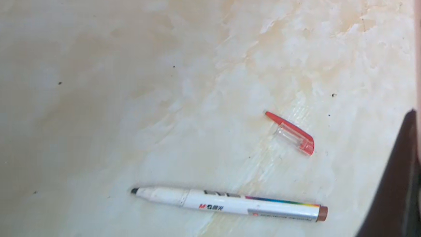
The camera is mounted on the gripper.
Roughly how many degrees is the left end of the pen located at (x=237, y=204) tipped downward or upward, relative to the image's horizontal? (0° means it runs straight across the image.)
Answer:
7 degrees up
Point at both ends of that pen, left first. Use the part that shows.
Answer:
(x=130, y=191) and (x=327, y=214)
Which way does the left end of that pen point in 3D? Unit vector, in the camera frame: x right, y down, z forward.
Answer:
(-0.95, -0.31, 0.07)
